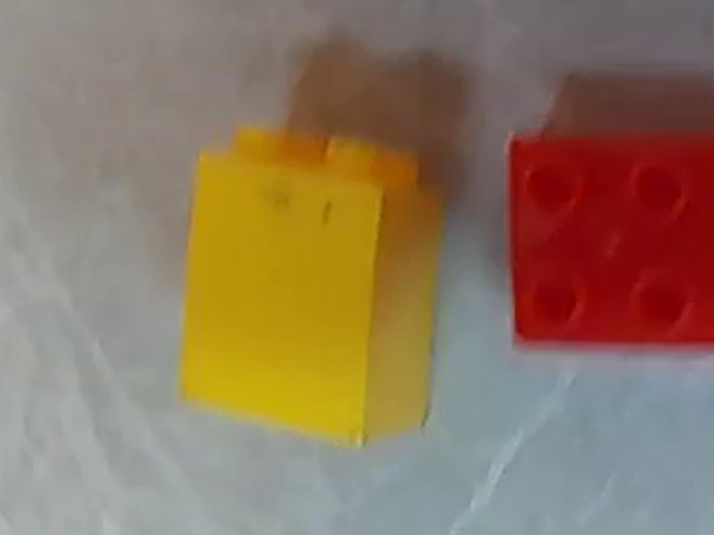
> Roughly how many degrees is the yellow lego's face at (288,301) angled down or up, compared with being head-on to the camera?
down by 3°
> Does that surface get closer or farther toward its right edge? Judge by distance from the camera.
closer
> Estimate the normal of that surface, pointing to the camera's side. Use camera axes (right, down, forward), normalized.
[-0.38, 0.02, -0.93]
